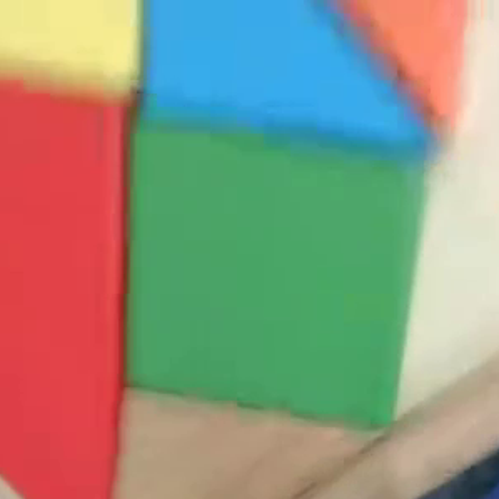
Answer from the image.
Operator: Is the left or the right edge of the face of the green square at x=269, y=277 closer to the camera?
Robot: the right edge
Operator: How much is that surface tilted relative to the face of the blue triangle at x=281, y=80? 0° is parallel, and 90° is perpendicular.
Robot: 2°
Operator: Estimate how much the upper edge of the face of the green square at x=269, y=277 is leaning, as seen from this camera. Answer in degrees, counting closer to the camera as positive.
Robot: 13
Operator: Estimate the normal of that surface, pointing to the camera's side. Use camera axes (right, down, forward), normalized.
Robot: [-0.30, 0.19, -0.94]
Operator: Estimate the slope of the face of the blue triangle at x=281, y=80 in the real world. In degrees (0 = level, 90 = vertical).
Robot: 1°
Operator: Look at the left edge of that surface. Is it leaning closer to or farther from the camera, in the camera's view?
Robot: farther from the camera
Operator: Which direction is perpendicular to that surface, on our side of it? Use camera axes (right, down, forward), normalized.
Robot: [-0.27, 0.22, -0.94]
